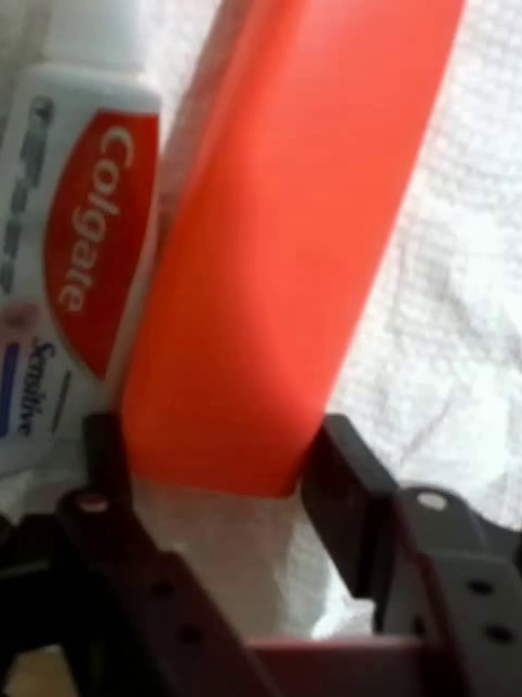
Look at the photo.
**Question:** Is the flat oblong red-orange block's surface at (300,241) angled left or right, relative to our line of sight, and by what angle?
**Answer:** Right by 22°.

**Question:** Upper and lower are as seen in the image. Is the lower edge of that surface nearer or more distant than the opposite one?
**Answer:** More distant.

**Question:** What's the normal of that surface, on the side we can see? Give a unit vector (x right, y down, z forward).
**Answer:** (0.32, 0.28, -0.90)

